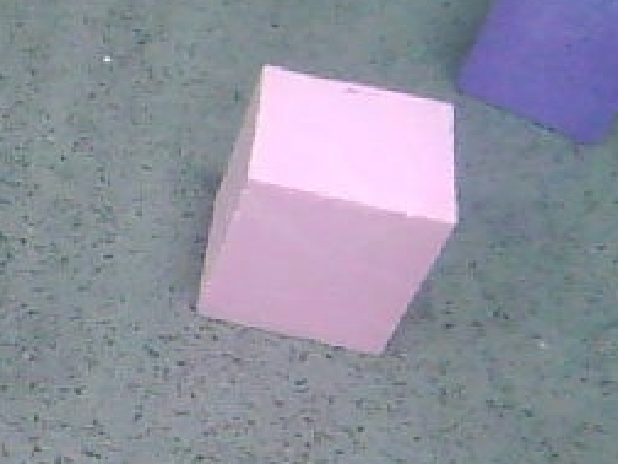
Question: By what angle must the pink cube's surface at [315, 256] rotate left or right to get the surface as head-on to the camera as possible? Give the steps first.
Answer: Normal (right, down, forward): [-0.05, 0.64, -0.77]
Result: turn it 4 deg right

